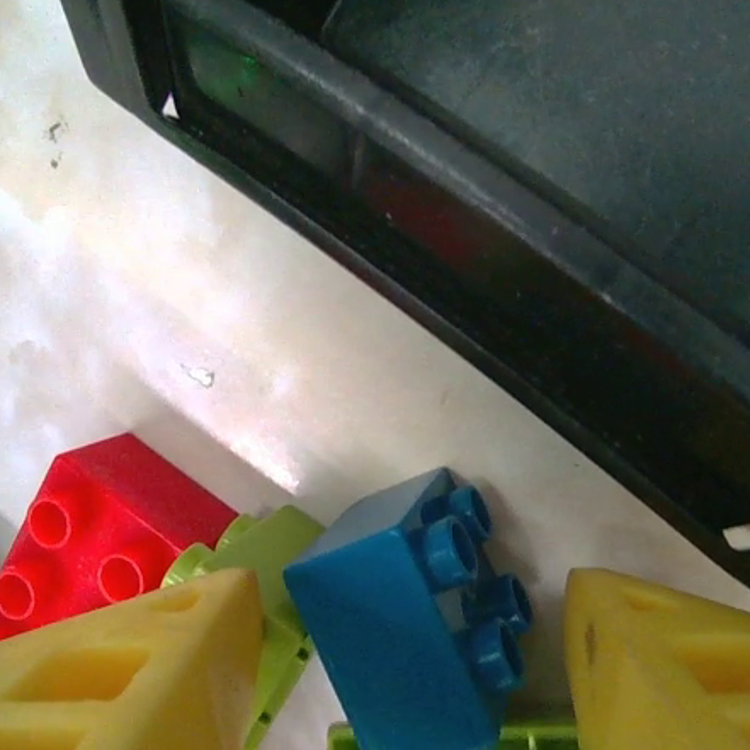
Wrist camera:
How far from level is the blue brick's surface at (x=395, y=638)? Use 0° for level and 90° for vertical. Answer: 5°.
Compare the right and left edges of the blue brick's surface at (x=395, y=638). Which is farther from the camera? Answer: The left edge.
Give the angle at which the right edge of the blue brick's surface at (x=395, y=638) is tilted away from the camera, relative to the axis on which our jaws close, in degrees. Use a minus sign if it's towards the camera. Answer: -13
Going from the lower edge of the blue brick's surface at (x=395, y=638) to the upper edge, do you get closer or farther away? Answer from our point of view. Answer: Closer.
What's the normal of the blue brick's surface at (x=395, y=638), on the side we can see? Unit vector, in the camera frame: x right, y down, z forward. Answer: x=-0.27, y=0.07, z=-0.96
